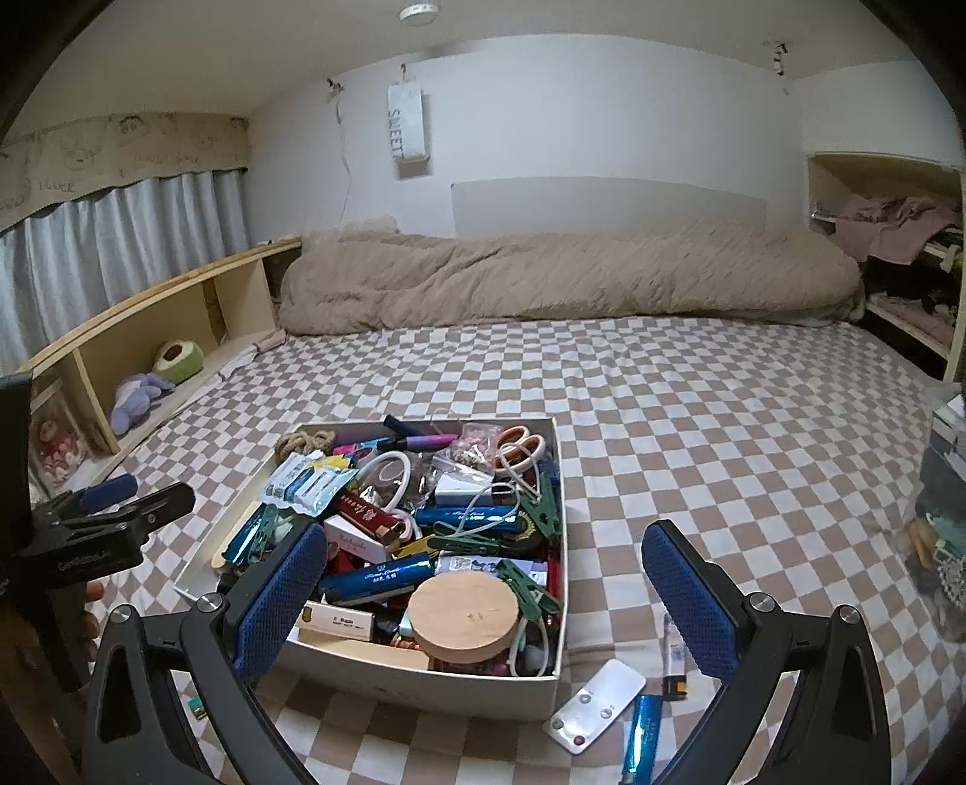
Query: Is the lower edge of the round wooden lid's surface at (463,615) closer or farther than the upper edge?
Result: closer
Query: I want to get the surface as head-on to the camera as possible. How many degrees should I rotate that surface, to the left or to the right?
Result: turn it to the right by 4°
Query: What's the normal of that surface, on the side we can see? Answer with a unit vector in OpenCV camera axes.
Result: [-0.02, -0.96, -0.29]
